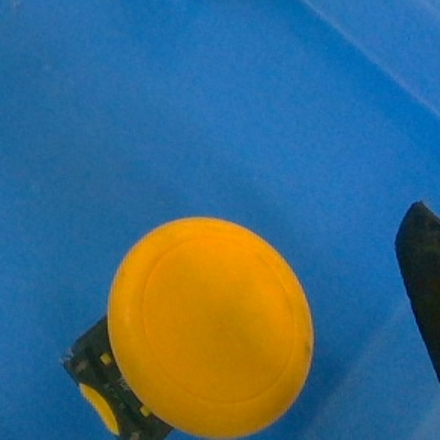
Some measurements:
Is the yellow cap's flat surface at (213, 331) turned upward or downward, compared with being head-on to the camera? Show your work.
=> Normal (right, down, forward): x=0.28, y=-0.30, z=-0.91
Result: Up
